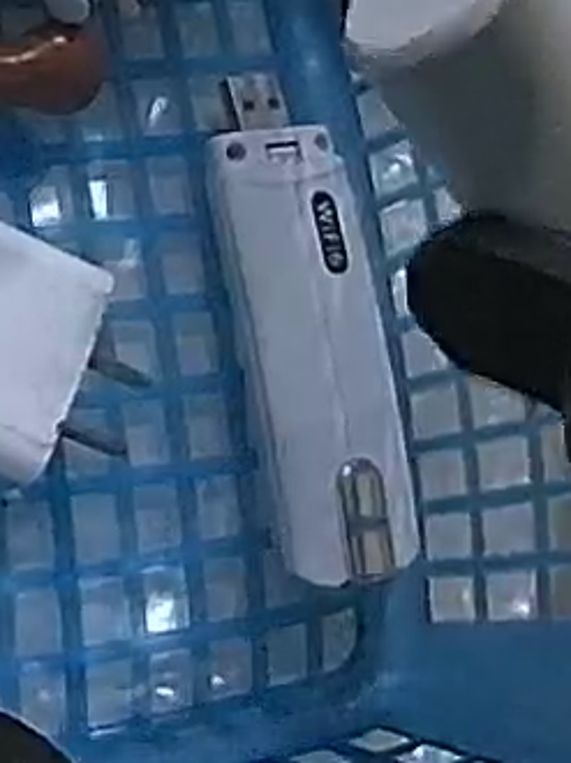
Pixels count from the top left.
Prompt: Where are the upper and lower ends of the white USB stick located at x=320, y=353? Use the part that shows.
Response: x=273, y=118 and x=353, y=590

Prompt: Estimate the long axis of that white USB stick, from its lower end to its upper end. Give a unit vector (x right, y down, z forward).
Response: x=-0.18, y=-0.98, z=0.07

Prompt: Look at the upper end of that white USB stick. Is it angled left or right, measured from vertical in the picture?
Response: Left.

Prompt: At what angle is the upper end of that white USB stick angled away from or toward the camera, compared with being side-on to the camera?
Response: Away from the camera by 5 degrees.

